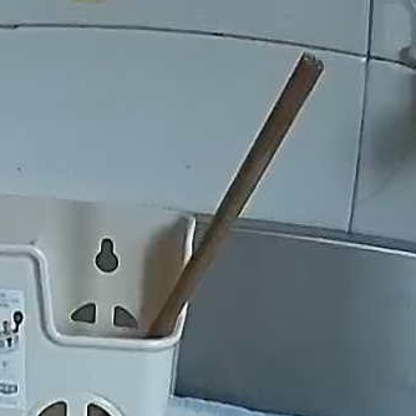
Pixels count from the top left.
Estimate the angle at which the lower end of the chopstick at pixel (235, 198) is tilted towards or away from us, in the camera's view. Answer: 34 deg away from us.
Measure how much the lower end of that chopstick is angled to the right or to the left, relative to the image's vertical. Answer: 30 deg to the left.
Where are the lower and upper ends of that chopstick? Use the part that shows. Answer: (152, 341) and (316, 56)
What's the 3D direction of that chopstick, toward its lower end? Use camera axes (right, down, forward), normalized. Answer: x=-0.40, y=0.73, z=0.55
